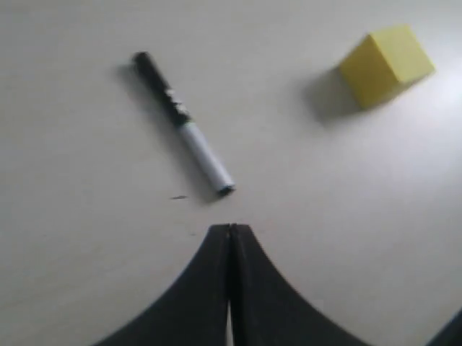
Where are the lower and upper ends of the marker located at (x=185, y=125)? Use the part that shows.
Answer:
(x=229, y=193) and (x=137, y=53)
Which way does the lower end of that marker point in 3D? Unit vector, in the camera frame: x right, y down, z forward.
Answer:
[0.55, 0.83, -0.01]
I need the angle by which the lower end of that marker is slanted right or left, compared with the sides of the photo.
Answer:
33° right
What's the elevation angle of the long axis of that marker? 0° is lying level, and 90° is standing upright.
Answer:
4°
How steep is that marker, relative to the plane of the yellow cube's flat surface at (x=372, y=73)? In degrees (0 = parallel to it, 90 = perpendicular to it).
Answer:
8°
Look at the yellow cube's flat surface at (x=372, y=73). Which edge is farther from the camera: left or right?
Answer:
left
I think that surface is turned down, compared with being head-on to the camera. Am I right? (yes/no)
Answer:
yes
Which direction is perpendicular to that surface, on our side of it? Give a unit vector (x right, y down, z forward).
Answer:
[-0.87, 0.40, -0.30]
